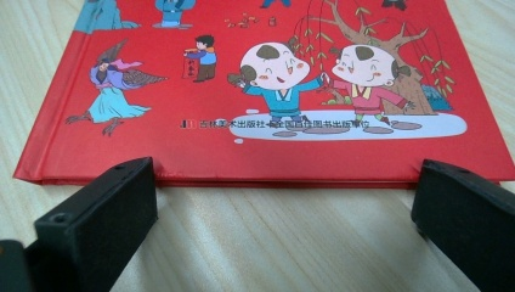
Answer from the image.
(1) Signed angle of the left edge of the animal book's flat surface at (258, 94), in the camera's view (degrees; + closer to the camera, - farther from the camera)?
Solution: -1
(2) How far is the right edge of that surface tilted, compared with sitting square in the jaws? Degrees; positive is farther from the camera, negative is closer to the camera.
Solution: -1
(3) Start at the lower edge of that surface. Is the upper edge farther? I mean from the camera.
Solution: Yes.
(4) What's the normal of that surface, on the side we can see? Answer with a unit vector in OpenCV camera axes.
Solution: (-0.01, -0.43, -0.90)
